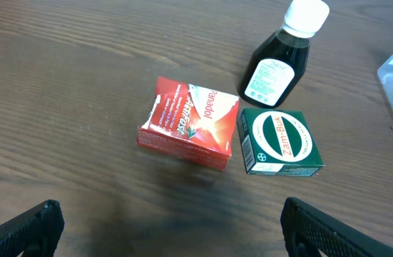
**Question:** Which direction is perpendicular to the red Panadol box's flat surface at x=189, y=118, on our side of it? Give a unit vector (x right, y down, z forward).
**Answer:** (0.21, -0.48, -0.85)

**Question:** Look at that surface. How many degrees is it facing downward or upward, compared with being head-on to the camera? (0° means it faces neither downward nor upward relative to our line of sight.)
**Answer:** 32 deg upward

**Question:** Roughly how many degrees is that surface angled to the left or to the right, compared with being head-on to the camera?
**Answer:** 12 deg to the right

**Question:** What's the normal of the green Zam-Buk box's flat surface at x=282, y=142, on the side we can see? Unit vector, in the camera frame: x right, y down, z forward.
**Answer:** (0.14, -0.54, -0.83)

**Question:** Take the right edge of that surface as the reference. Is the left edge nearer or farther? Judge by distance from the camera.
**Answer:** Nearer

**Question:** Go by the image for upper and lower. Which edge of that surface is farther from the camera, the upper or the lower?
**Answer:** The upper edge

